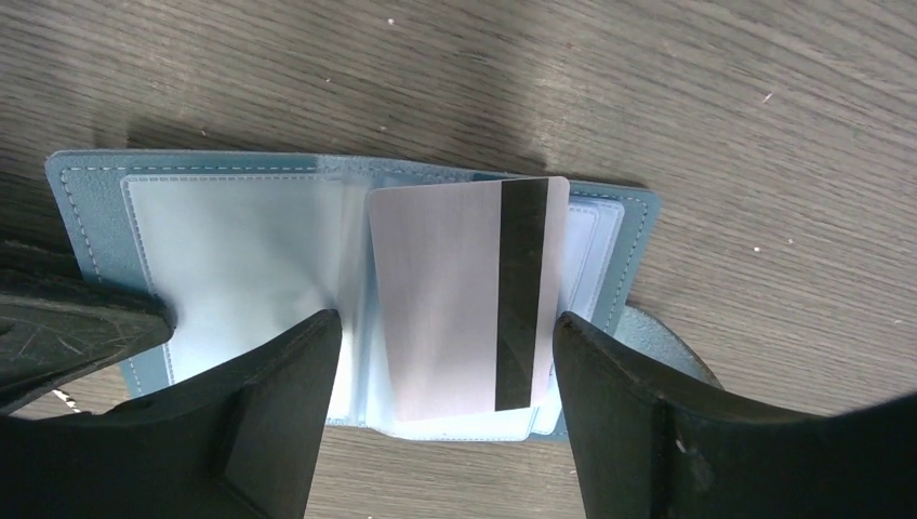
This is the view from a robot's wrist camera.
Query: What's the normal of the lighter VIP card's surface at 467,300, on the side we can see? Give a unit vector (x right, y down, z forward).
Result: (0.10, 0.41, -0.90)
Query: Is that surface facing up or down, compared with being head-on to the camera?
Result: Down.
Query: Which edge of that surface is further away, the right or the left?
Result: The right edge.
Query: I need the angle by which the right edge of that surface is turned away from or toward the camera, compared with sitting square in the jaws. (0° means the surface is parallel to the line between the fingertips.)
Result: Away from the camera by 5°.
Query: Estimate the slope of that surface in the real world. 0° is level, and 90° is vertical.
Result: 5°.
